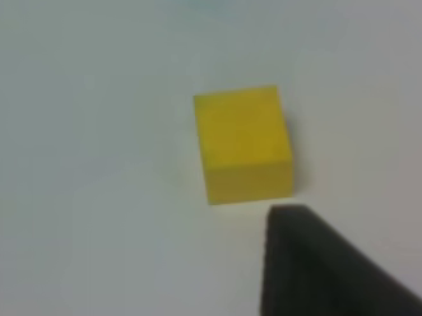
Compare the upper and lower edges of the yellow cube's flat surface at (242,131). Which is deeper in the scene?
Upper

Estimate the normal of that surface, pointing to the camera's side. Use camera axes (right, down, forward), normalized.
x=-0.06, y=-0.48, z=-0.88

